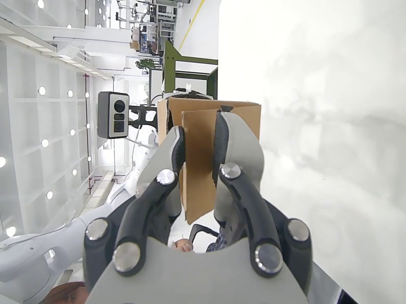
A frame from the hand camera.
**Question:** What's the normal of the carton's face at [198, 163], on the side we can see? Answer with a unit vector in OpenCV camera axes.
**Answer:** (0.49, 0.26, -0.83)

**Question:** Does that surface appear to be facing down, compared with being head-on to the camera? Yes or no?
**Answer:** yes

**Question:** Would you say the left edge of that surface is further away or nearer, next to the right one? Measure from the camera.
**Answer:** nearer

